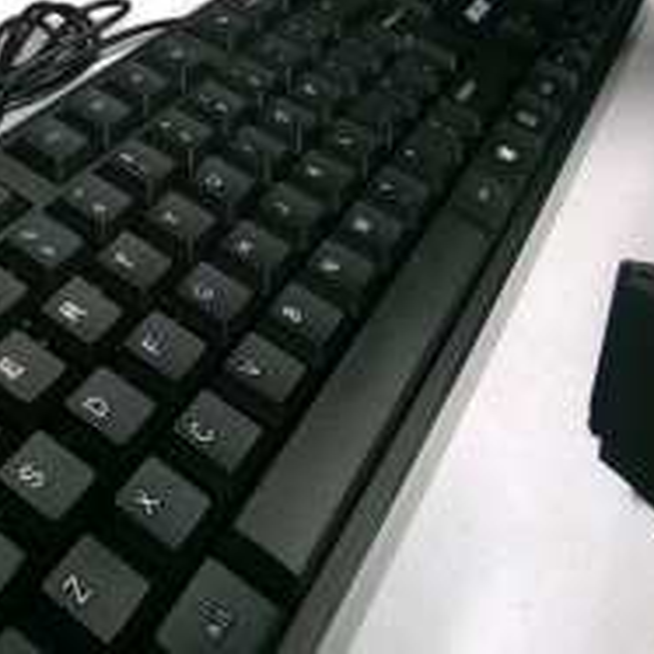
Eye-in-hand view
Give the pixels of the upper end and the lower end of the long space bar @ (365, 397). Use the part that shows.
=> (471, 219) and (256, 579)
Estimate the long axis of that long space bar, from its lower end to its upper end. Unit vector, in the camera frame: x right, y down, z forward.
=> [0.43, -0.61, 0.67]
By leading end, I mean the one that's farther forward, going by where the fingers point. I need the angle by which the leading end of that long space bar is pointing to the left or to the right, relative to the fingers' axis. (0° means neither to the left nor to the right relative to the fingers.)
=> 37 degrees right
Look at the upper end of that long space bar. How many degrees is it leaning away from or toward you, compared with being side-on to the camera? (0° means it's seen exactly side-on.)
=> 42 degrees away
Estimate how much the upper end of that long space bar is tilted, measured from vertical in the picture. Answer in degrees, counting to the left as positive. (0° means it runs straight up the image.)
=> -31
